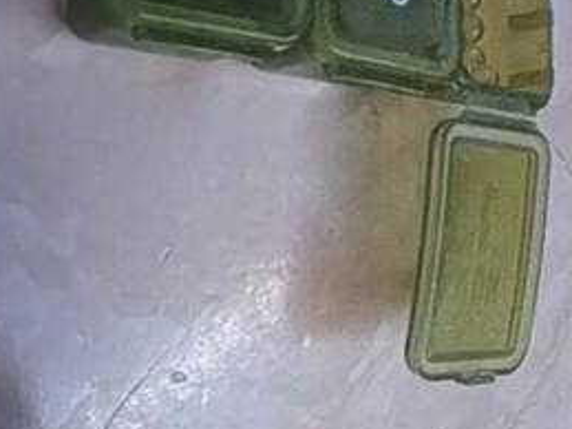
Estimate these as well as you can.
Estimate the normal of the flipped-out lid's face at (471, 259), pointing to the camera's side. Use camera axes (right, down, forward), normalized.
(0.55, 0.07, -0.84)

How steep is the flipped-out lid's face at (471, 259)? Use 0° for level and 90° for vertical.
1 deg.

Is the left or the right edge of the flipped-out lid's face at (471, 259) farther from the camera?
Right.

